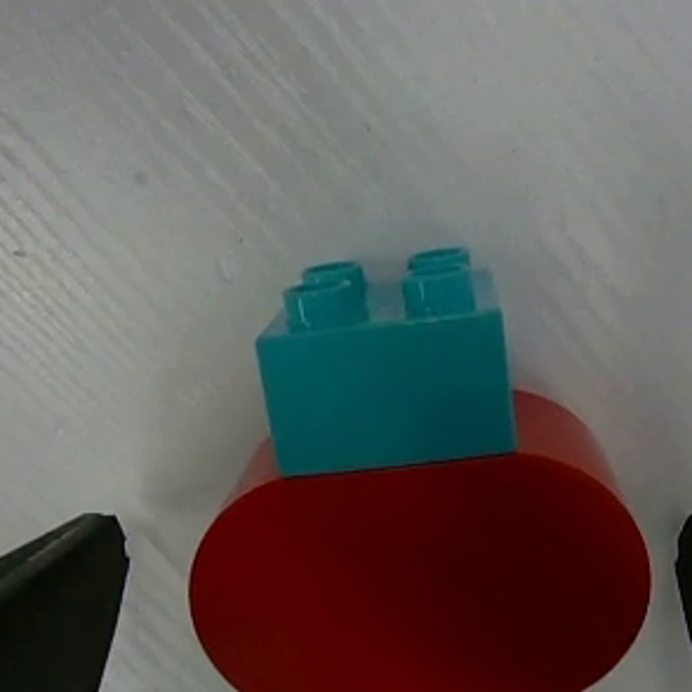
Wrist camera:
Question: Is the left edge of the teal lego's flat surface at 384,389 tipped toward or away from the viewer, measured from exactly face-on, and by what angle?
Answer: away from the viewer by 4°

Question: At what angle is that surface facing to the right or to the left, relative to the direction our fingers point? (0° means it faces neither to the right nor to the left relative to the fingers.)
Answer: to the left by 3°

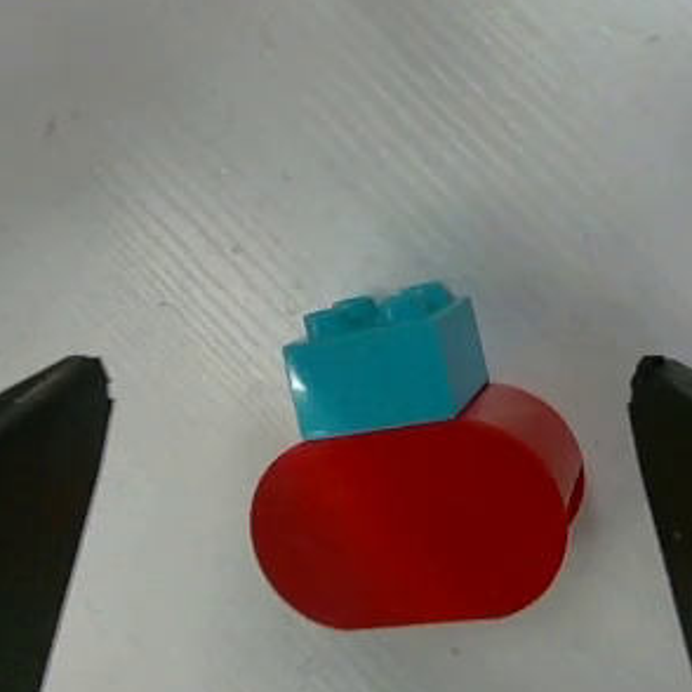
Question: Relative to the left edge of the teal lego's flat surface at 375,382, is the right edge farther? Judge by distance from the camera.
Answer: no

